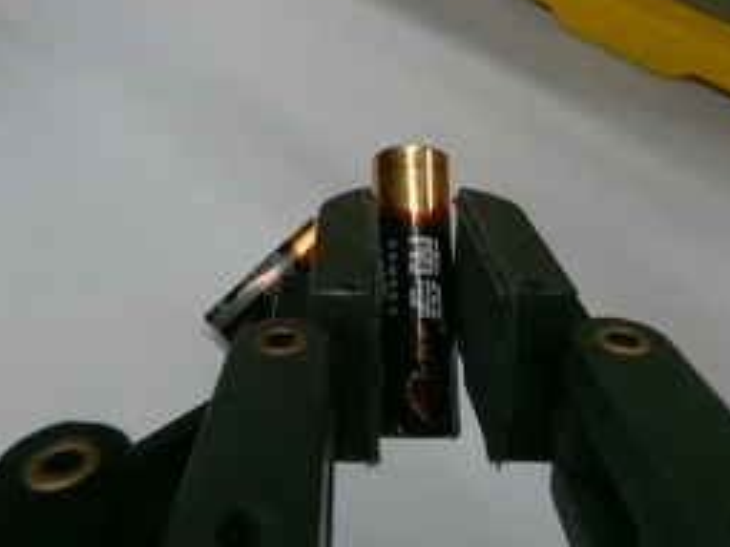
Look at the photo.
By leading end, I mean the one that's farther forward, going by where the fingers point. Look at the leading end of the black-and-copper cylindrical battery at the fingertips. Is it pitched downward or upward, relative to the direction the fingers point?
Upward
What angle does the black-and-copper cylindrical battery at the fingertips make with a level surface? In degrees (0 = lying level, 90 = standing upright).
16°
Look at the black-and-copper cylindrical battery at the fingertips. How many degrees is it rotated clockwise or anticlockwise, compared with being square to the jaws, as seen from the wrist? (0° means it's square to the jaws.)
1° anticlockwise
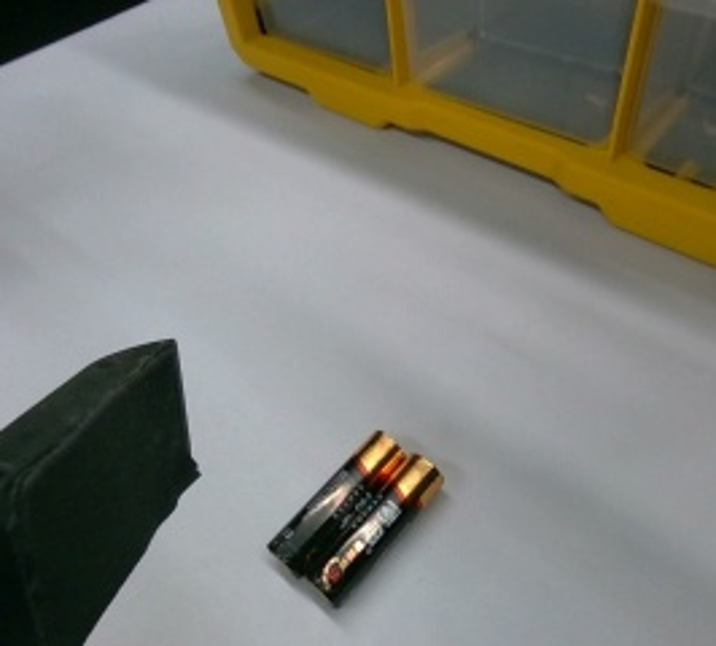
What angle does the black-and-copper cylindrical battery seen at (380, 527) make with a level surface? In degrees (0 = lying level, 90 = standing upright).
1°
